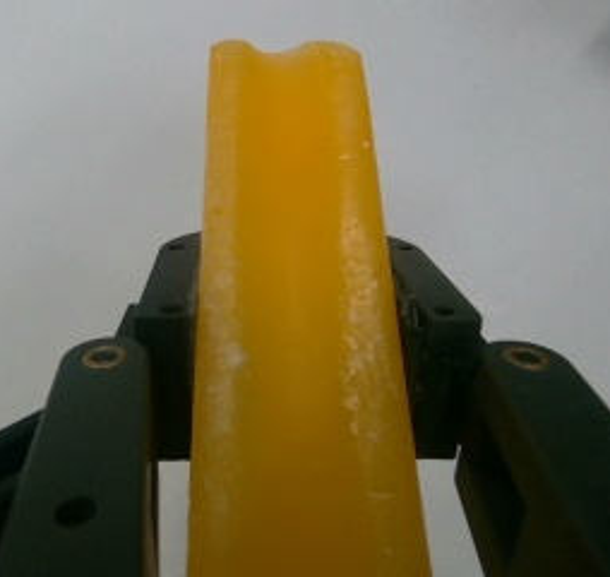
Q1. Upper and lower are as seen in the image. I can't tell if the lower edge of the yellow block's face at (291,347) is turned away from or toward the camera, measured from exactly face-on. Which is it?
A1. toward the camera

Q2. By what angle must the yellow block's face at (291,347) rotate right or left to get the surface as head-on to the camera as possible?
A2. turn it left by 3 degrees

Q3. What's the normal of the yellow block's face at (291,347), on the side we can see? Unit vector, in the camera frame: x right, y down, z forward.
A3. x=0.08, y=-0.47, z=-0.88

